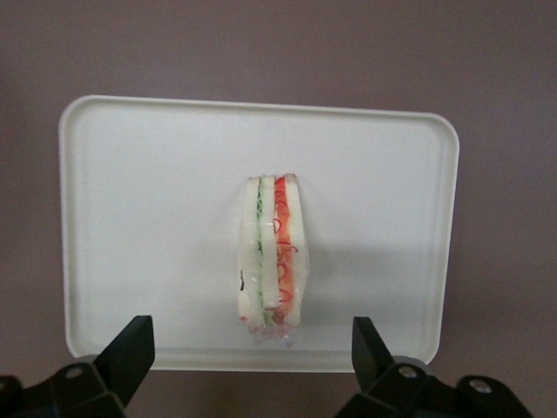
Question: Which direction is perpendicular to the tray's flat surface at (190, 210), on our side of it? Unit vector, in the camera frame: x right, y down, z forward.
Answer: x=0.04, y=0.10, z=-0.99

